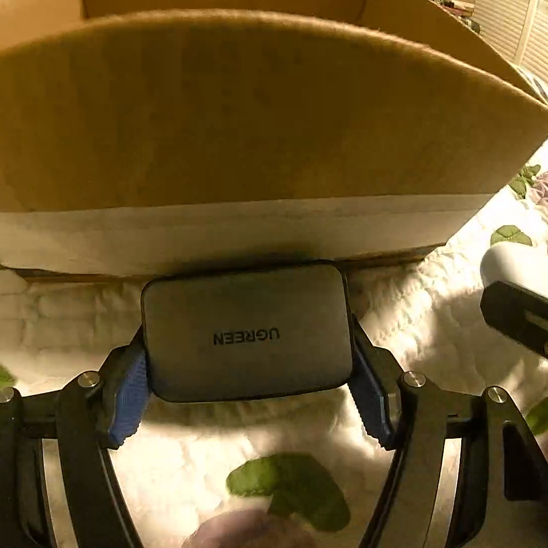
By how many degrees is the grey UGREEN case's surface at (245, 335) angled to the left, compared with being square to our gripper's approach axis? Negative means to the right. 4
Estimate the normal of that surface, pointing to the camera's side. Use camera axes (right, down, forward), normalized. (0.03, -0.14, -0.99)
